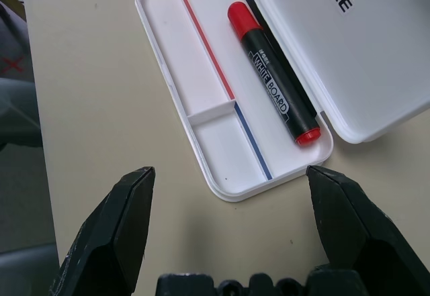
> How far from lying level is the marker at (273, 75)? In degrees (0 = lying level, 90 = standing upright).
0°.
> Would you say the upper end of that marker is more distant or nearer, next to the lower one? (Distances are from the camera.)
More distant.
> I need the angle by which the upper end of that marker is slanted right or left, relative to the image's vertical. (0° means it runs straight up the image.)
28° left.
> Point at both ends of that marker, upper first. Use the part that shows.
(234, 2) and (309, 143)
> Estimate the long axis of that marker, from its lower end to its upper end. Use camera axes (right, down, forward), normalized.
[-0.36, -0.88, 0.32]
